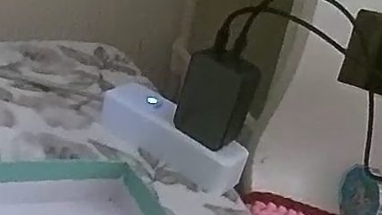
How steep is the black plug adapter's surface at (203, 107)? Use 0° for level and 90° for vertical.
88°
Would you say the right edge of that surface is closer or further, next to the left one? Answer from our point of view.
Closer
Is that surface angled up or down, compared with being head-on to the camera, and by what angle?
Down by 17°
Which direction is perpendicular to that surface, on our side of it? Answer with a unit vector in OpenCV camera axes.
[-0.44, 0.26, -0.86]
